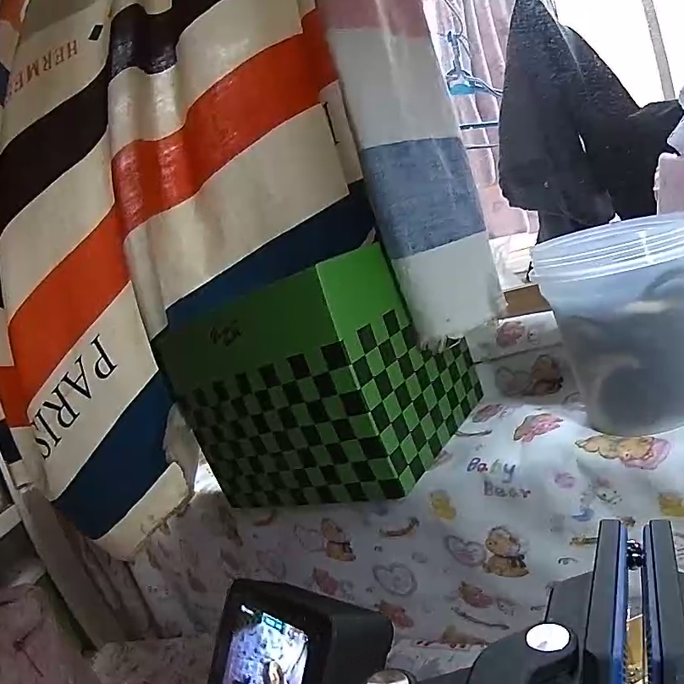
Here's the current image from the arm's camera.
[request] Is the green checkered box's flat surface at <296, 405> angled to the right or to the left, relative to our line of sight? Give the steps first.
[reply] Normal (right, down, forward): [-0.56, 0.34, -0.76]
Result: To the left.
